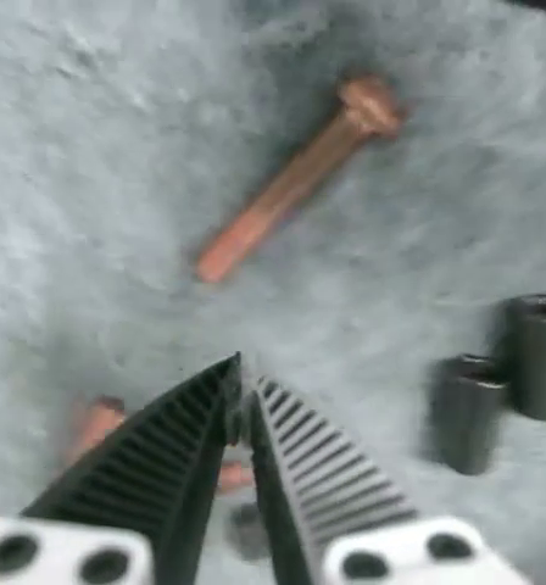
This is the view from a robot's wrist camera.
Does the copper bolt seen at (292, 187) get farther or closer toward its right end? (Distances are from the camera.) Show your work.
Ends: right (390, 89); left (201, 277)
Axis, left to right (right, down, forward): x=0.69, y=-0.64, z=-0.34
Result: closer

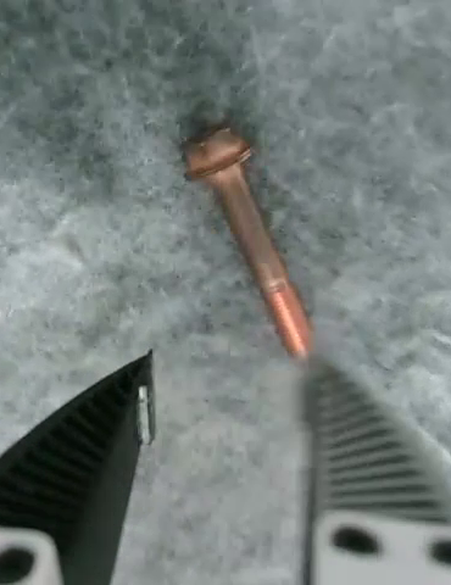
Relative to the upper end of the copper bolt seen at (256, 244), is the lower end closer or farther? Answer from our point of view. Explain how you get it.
Ends: lower (307, 355); upper (205, 132)
Axis, upper to lower (right, down, forward): x=0.41, y=0.83, z=0.37
Result: farther

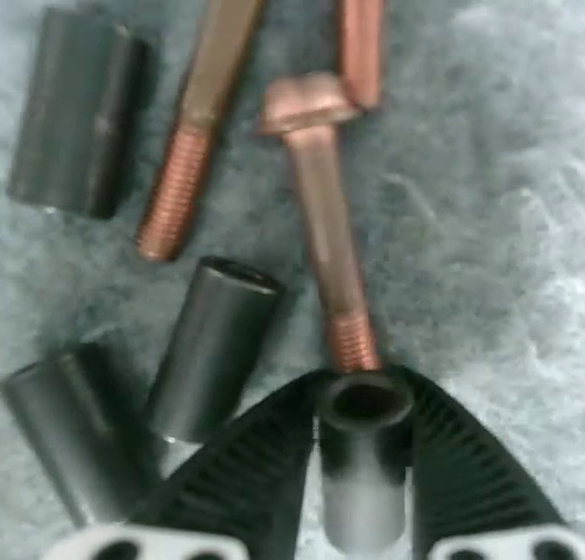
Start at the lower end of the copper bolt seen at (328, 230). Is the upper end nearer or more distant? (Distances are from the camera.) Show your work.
Ends: upper (294, 77); lower (359, 373)
Axis, lower to upper (right, down, forward): x=-0.23, y=-0.95, z=-0.21
Result: nearer

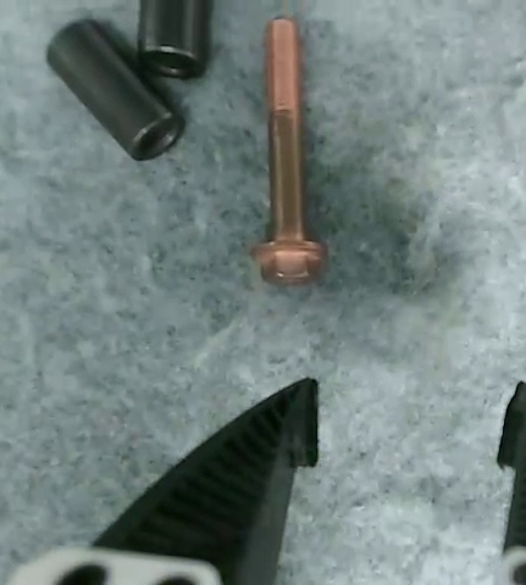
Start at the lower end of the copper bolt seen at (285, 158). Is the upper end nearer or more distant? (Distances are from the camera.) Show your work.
Ends: upper (281, 17); lower (288, 284)
Axis, lower to upper (right, down, forward): x=-0.02, y=-0.99, z=0.12
Result: more distant

